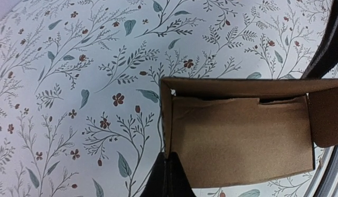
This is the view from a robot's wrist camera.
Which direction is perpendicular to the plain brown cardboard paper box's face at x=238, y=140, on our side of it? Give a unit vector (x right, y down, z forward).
x=-0.03, y=-0.29, z=-0.96
